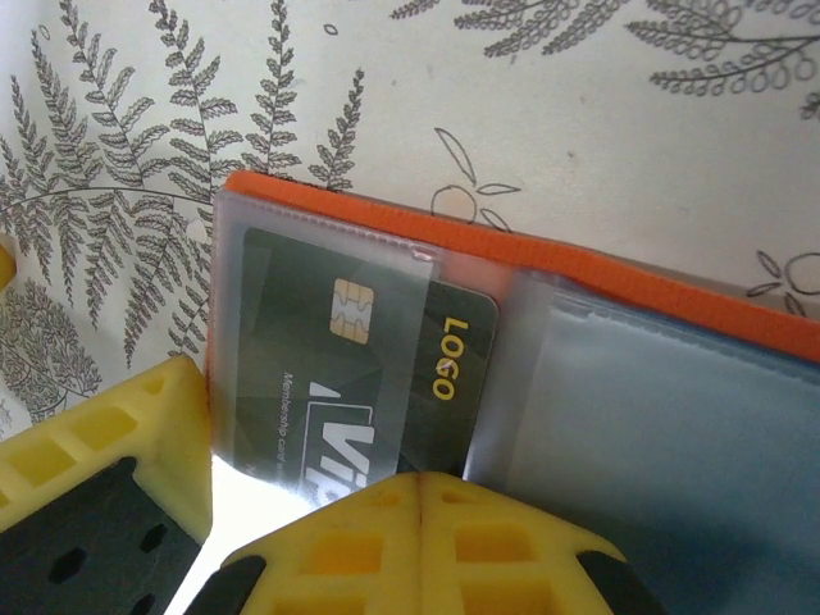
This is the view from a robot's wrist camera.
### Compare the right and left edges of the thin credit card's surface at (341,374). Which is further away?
the left edge

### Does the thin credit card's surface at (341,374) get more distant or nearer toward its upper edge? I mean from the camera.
nearer

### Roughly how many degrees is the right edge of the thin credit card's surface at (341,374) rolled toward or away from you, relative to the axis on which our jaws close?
30° toward me

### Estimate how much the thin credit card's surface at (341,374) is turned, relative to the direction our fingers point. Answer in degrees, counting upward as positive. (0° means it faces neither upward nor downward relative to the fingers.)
10

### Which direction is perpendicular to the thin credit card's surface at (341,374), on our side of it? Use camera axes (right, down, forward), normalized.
[-0.50, 0.23, -0.83]

